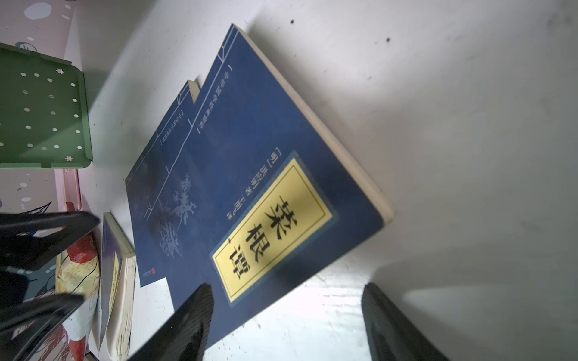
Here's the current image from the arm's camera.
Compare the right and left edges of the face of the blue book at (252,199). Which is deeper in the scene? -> Left
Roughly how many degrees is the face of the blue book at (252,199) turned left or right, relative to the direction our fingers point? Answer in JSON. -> {"direction": "left", "degrees": 40}
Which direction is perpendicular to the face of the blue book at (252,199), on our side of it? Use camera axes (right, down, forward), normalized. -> (-0.61, 0.04, -0.79)
